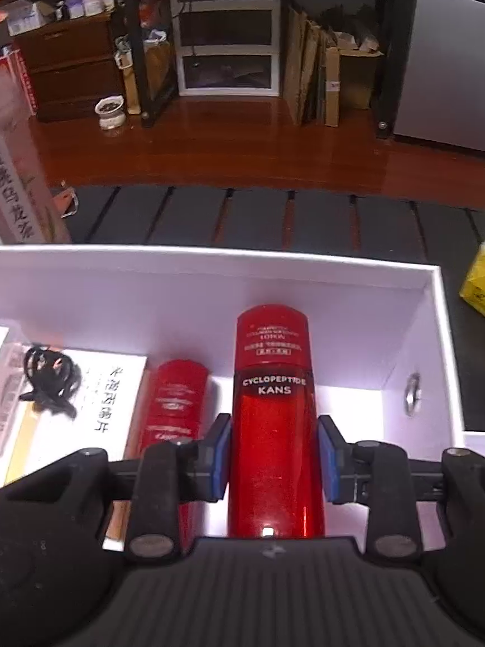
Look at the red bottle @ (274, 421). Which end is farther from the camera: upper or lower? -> the upper end
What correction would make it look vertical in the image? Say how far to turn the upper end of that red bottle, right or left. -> turn it 1° right
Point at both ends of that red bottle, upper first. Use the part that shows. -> (272, 305) and (275, 537)
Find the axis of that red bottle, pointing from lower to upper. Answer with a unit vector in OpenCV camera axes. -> x=0.04, y=-0.78, z=0.63
